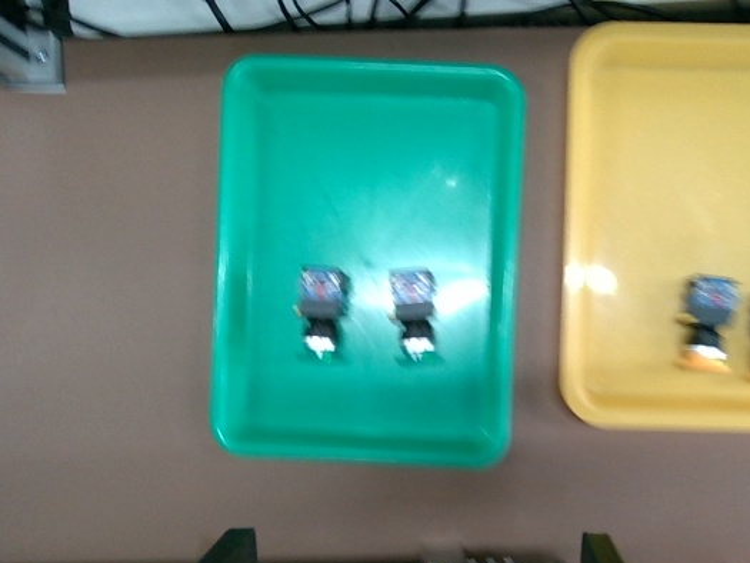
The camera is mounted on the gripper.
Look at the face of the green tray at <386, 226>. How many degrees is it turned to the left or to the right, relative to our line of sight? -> 8 degrees left
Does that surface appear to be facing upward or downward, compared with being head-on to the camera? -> up
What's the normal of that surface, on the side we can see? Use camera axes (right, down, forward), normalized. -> [-0.15, -0.08, -0.98]
